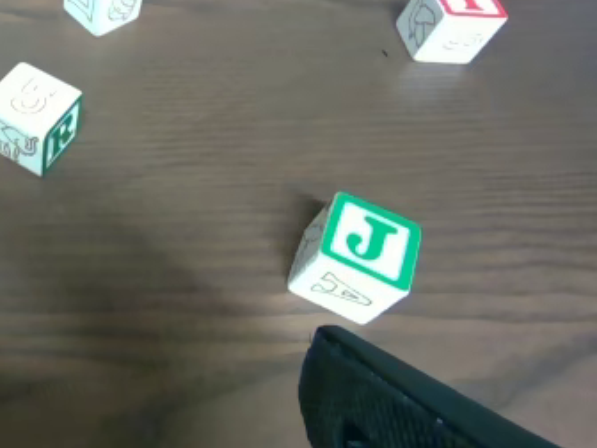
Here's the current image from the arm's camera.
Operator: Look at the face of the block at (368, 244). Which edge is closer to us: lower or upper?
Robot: Lower.
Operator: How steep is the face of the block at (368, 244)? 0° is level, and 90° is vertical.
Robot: 2 degrees.
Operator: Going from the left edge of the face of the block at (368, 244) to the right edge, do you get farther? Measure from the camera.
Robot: Yes.
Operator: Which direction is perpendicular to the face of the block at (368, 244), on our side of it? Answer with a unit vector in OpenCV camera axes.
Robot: x=0.36, y=-0.47, z=-0.80
